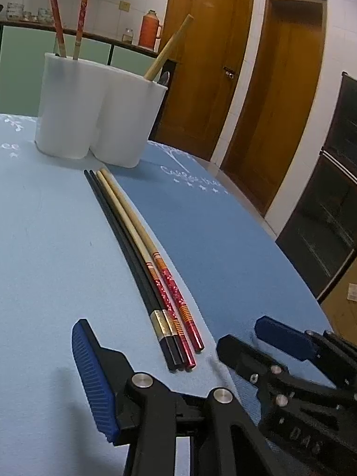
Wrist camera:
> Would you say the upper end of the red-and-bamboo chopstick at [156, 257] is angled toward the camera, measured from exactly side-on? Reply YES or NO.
NO
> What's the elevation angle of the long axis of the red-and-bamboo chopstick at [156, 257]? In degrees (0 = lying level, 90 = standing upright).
1°.
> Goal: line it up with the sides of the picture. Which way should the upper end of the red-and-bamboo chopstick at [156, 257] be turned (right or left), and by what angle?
Turn it 29° right.
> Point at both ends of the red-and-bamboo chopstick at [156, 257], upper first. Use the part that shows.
[102, 169] and [201, 350]
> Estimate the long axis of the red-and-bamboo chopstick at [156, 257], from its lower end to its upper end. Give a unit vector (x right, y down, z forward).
(-0.46, -0.64, 0.62)
